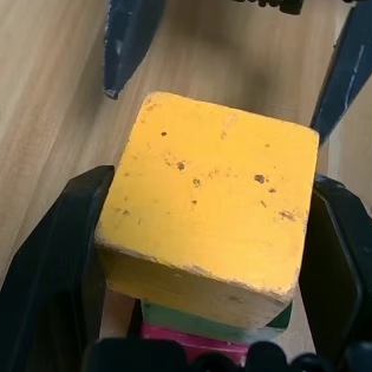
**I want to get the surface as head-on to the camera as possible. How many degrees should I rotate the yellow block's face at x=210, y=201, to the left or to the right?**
turn it left by 4 deg

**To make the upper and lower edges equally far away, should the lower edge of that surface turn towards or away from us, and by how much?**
turn it away from us by 23 deg

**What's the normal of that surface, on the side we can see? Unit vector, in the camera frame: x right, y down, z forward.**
x=0.01, y=-0.42, z=-0.91

